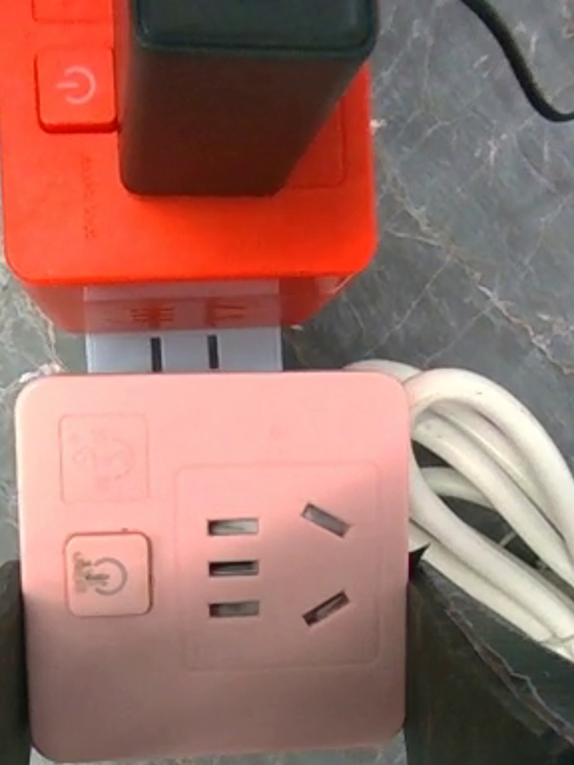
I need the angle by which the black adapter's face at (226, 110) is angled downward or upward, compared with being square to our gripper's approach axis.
downward by 40 degrees
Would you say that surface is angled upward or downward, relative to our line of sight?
downward
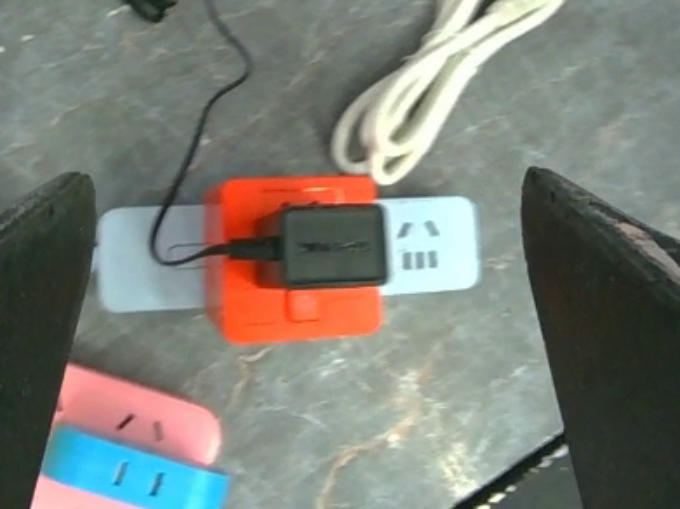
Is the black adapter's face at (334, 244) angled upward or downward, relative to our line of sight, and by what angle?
upward by 2 degrees
